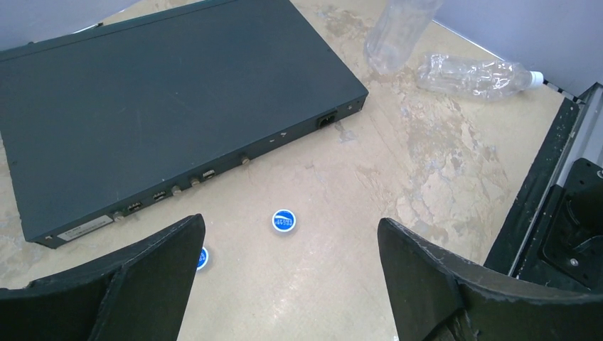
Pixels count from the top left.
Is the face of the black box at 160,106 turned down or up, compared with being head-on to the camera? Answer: Up
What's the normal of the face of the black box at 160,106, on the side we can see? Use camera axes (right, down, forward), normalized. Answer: x=0.09, y=-0.46, z=-0.88
